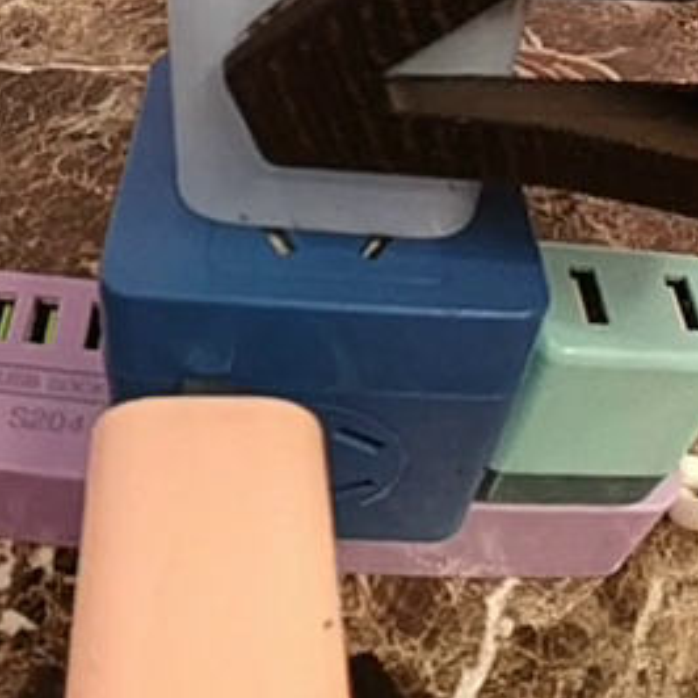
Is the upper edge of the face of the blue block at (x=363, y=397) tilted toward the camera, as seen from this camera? Yes.
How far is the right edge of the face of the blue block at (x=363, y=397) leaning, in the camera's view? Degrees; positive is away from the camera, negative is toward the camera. 5
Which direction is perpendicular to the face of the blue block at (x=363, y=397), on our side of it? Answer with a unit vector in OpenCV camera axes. x=0.05, y=0.77, z=-0.64
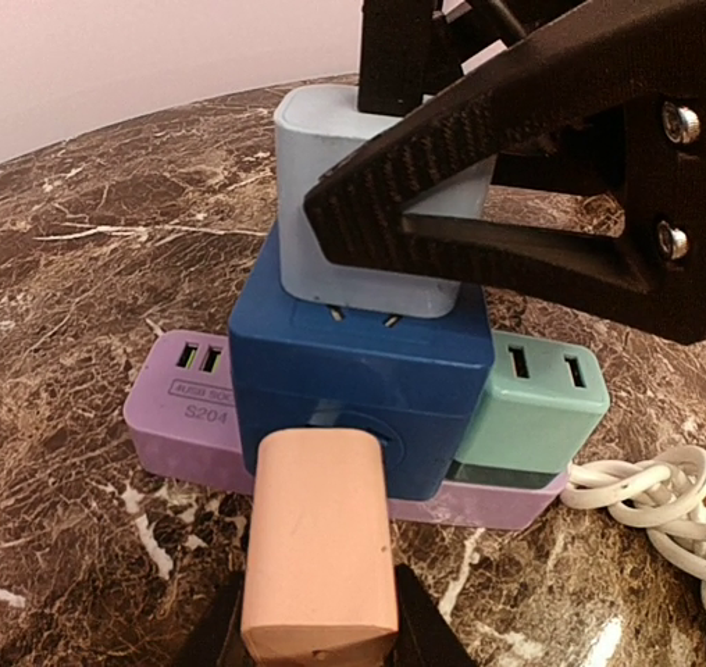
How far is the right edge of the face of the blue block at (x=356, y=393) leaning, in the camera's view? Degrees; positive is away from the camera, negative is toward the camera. -8
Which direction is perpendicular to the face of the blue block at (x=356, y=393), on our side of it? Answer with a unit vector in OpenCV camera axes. x=-0.10, y=0.60, z=-0.79
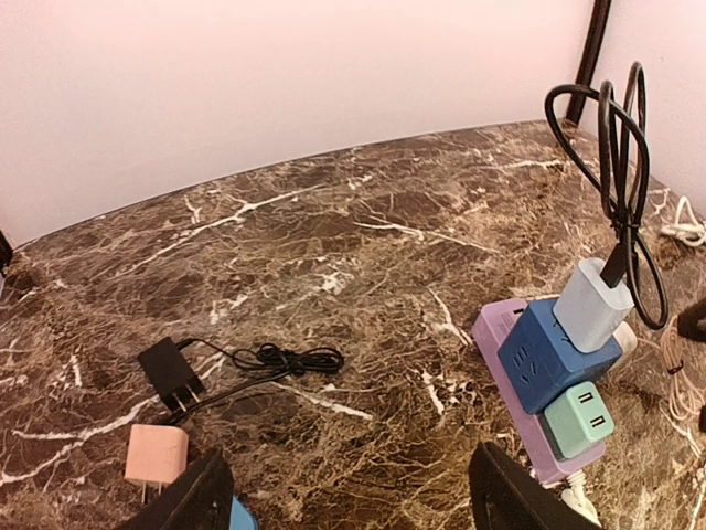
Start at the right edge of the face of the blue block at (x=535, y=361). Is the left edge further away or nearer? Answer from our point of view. Further away.
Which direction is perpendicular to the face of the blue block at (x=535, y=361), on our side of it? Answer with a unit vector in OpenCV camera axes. x=-0.97, y=0.06, z=-0.25
